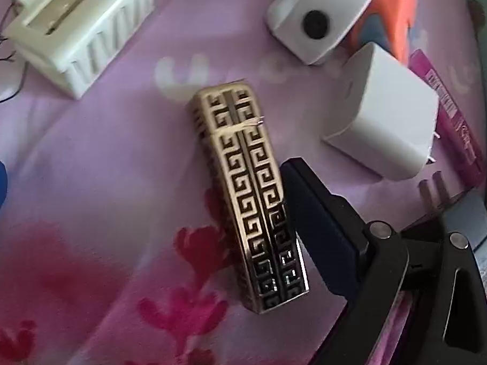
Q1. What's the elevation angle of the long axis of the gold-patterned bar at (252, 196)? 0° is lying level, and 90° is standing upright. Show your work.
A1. Ends: upper (218, 84); lower (280, 307)
Axis, lower to upper (right, down, forward): x=-0.29, y=-0.95, z=-0.06
Up: x=0.29, y=-0.08, z=-0.95
Result: 3°

